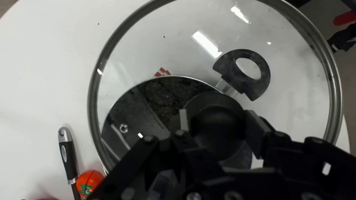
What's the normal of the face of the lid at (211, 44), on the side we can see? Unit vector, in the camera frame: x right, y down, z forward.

x=-0.12, y=0.14, z=-0.98

